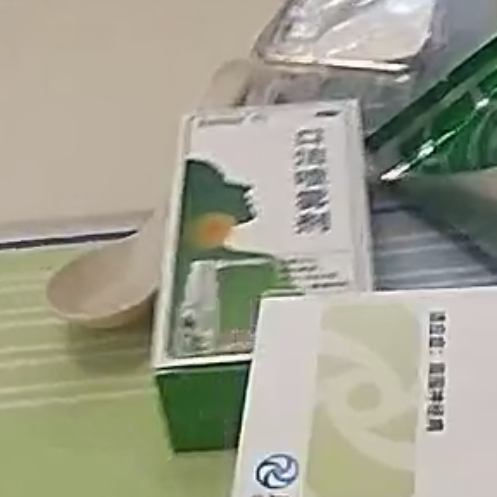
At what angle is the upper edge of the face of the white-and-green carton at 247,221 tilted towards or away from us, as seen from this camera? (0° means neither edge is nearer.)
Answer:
Away from us by 52 deg
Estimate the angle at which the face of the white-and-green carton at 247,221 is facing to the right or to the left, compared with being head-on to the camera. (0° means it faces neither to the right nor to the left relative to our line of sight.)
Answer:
To the left by 10 deg
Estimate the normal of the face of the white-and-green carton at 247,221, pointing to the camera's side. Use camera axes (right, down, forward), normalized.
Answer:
[-0.11, -0.77, -0.63]
